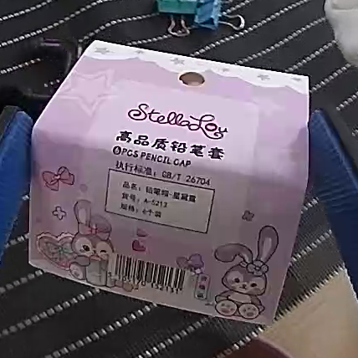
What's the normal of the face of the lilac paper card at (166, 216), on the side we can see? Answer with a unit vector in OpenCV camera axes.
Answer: [-0.16, 0.31, -0.94]
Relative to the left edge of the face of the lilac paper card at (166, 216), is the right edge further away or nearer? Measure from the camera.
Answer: nearer
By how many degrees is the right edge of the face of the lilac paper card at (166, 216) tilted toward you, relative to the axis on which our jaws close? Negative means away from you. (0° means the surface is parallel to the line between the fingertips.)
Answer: 11
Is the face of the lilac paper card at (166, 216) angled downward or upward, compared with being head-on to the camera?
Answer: down
